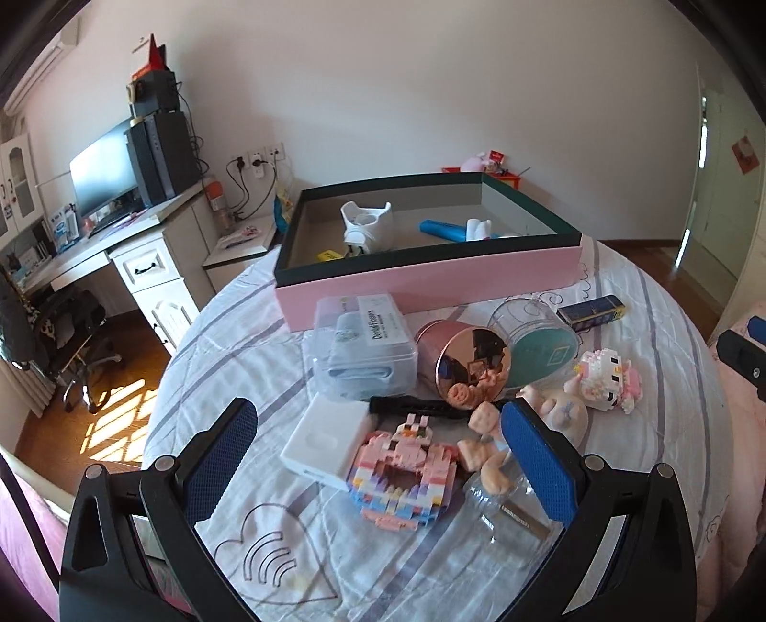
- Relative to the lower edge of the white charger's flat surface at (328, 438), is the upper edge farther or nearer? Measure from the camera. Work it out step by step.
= Normal (right, down, forward): [-0.08, -0.79, -0.61]
Result: farther
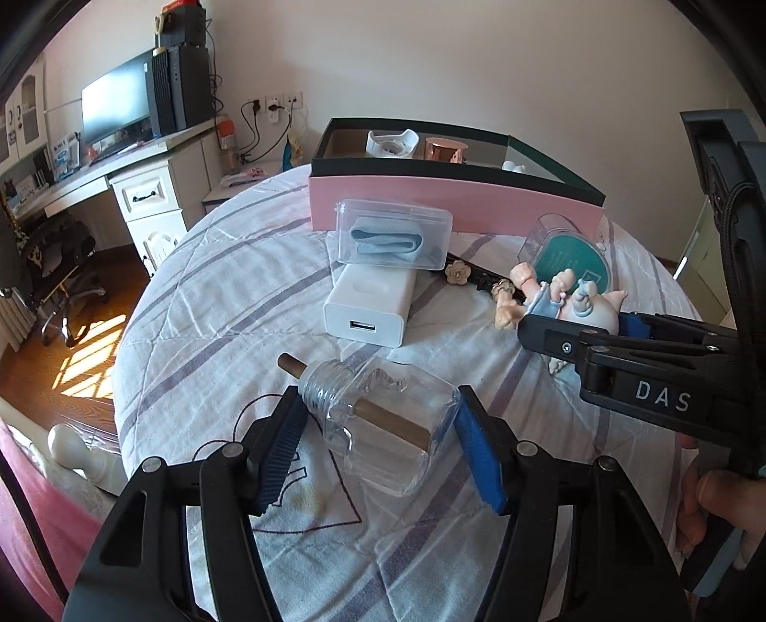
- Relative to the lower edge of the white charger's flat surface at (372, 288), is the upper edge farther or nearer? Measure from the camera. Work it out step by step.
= Normal (right, down, forward): [0.05, -0.71, -0.70]
Result: farther
